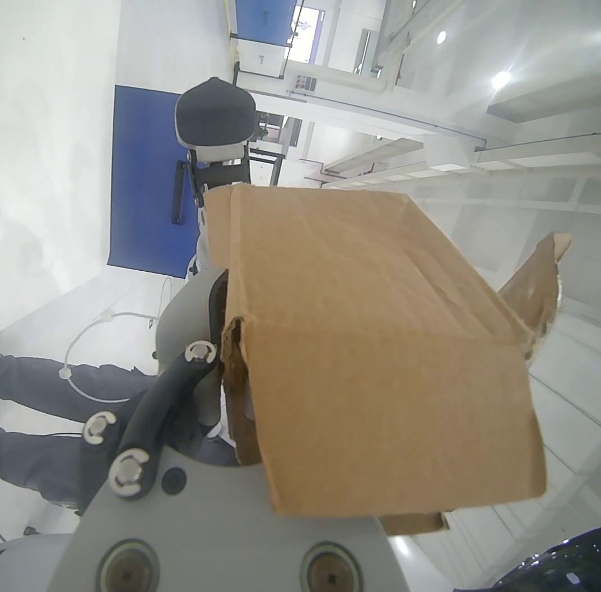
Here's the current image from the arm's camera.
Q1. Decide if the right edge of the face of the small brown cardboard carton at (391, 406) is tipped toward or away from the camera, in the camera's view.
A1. Away from the camera.

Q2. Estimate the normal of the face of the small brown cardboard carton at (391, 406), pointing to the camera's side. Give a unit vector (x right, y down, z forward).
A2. (0.25, -0.45, -0.86)

